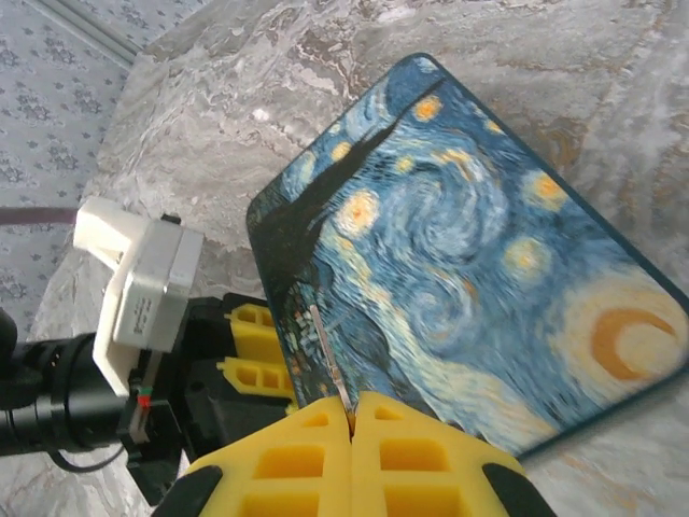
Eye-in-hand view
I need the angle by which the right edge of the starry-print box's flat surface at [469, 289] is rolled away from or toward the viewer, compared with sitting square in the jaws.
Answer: toward by 35 degrees
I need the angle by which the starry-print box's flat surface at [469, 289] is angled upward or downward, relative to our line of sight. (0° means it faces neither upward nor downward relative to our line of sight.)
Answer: up by 16 degrees
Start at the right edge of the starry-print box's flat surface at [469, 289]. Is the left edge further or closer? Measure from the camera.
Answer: further
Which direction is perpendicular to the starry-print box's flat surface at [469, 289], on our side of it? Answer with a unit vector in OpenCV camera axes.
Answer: (-0.59, -0.32, -0.74)
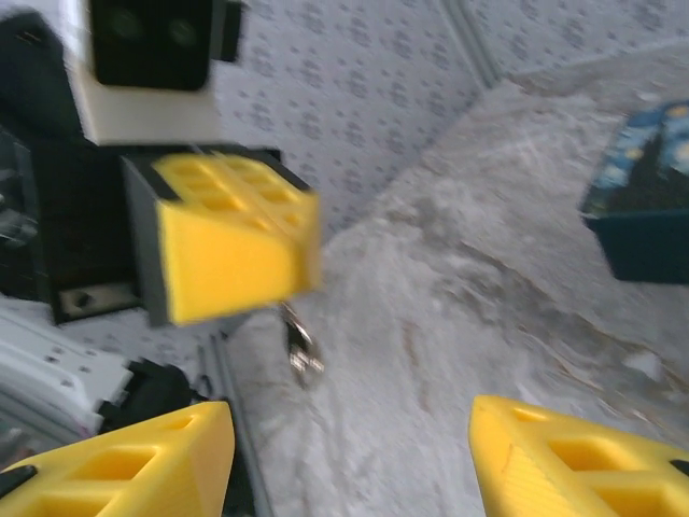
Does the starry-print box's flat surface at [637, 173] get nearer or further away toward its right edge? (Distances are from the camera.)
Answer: nearer
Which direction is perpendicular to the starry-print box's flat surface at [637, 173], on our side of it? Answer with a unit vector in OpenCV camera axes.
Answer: (-0.64, -0.64, -0.42)
